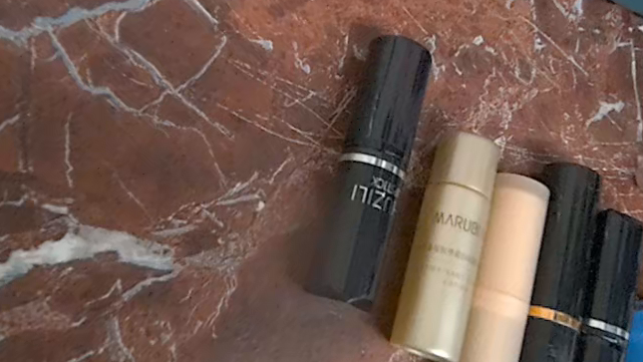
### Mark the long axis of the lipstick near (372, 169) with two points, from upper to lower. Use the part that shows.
(405, 38) and (338, 301)

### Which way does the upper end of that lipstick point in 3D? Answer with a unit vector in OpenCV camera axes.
(0.28, -0.93, 0.26)

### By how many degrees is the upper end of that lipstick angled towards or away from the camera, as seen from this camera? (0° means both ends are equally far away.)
Away by 18 deg

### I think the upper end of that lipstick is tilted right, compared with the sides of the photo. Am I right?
Yes

